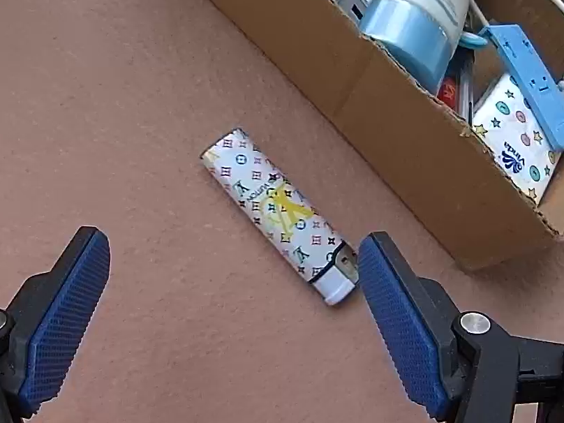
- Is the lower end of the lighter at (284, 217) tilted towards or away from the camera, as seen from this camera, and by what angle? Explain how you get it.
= Ends: lower (350, 295); upper (218, 139)
Axis, upper to lower (right, down, forward): x=0.64, y=0.76, z=-0.03
Result: 1 degree towards the camera
